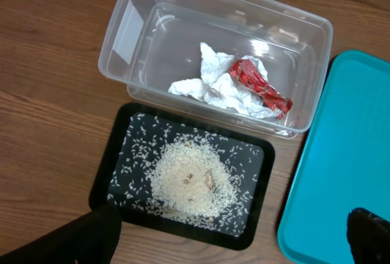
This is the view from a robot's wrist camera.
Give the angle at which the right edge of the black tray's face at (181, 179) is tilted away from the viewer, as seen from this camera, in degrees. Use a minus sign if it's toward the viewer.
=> -7
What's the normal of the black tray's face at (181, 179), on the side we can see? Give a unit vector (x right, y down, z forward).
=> x=-0.07, y=-0.09, z=-0.99
